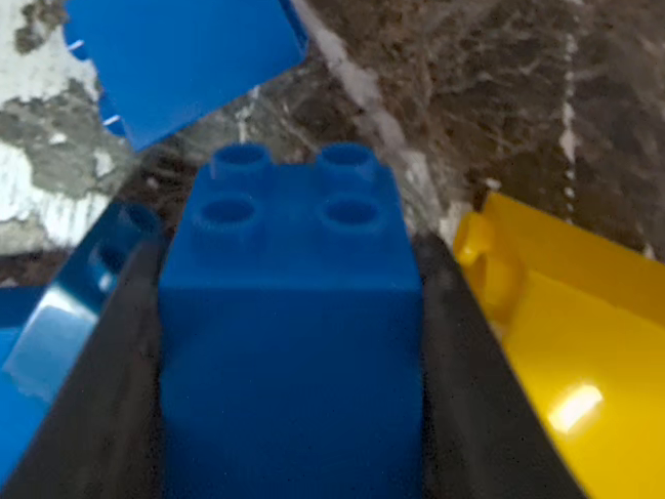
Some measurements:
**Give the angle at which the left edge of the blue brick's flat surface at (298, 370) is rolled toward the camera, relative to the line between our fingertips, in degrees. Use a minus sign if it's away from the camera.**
-3

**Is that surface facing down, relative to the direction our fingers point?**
No

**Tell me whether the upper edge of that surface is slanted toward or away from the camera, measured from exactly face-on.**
Toward

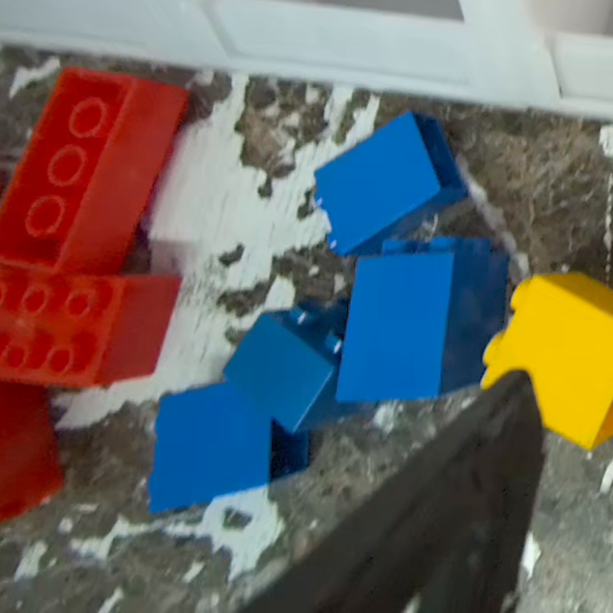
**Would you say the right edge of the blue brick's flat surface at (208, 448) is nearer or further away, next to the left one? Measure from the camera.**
Nearer

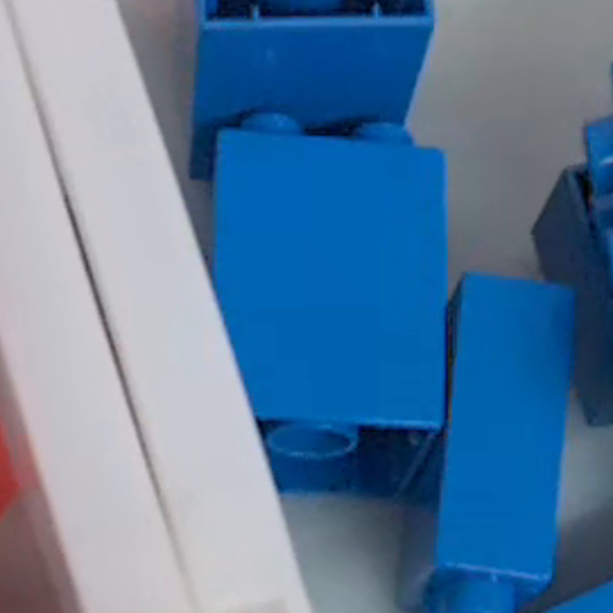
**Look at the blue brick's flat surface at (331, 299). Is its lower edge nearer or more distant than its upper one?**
Nearer

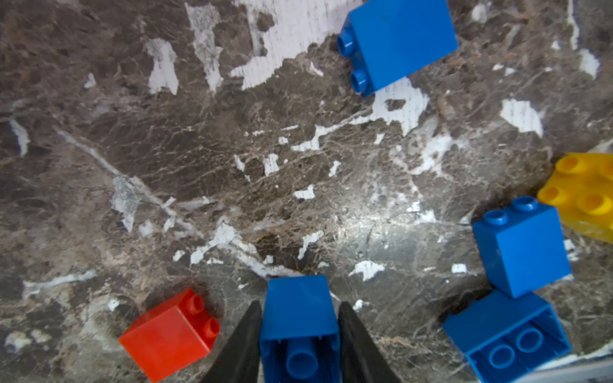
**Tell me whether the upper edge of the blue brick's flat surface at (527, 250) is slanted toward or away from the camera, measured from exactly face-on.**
Toward

